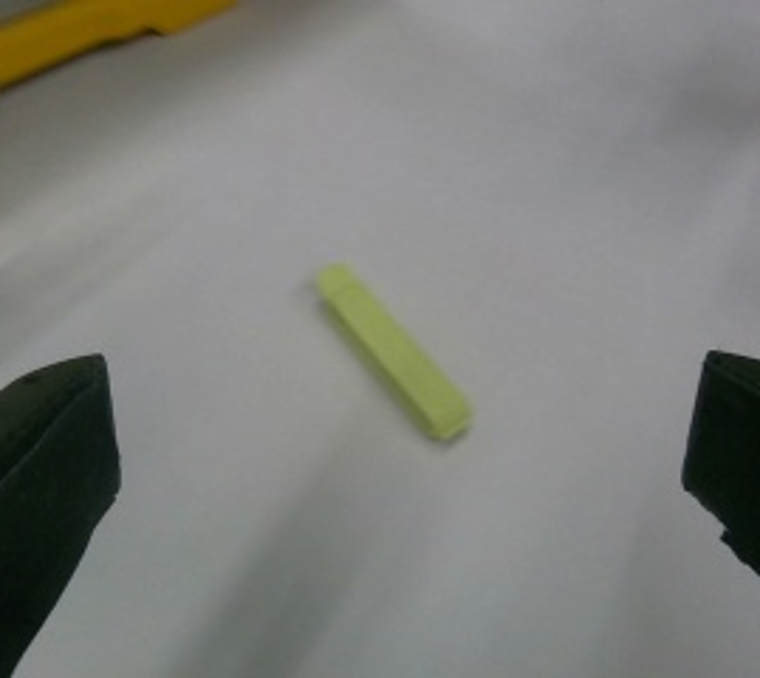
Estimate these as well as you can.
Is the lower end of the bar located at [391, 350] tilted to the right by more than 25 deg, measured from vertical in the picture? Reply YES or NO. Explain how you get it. Ends: lower [460, 435]; upper [323, 267]
Result: YES
